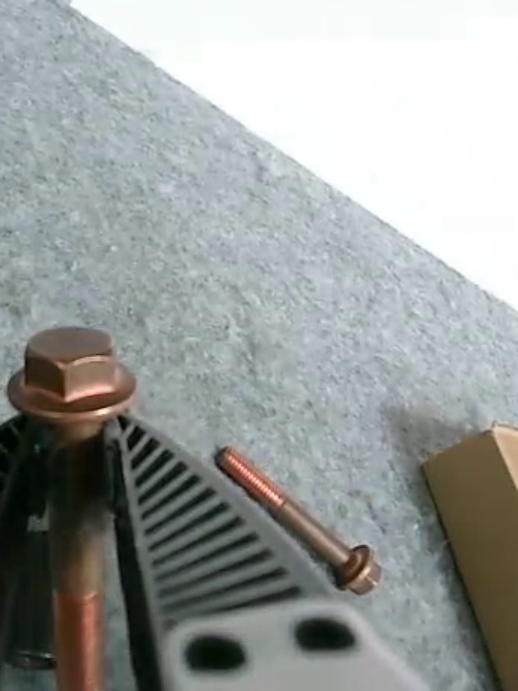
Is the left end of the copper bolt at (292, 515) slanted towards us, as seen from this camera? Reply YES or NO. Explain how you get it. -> Ends: left (218, 451); right (375, 586)
Axis, right to left (right, down, forward): x=-0.75, y=-0.65, z=-0.12
Result: YES
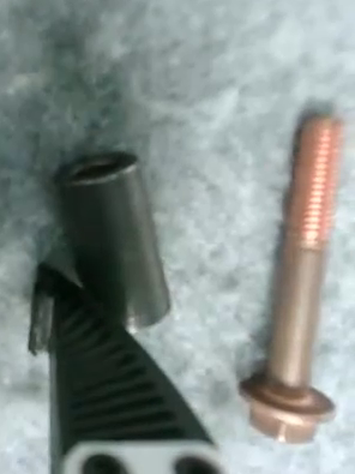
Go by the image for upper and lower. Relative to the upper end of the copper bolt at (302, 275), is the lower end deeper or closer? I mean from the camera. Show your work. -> Ends: lower (278, 439); upper (325, 116)
Axis, upper to lower (right, down, forward): x=-0.11, y=0.97, z=0.21
Result: Deeper.
